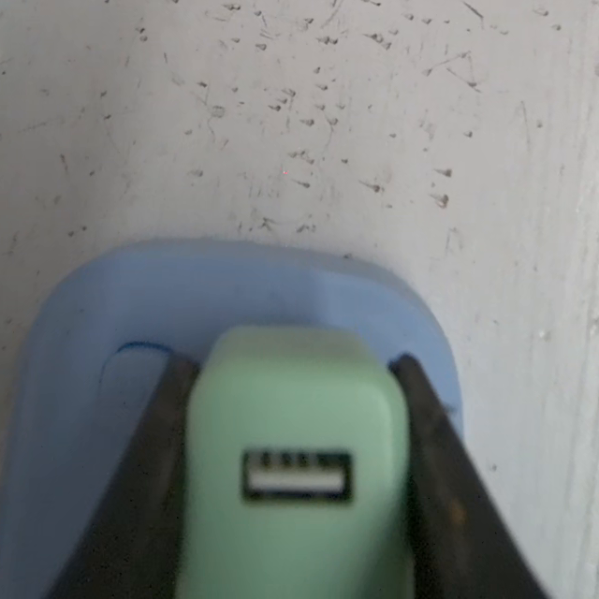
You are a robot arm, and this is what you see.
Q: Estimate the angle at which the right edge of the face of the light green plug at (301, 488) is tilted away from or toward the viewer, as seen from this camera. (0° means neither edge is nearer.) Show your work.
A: Normal (right, down, forward): [0.06, 0.21, -0.97]
Result: Away by 4°
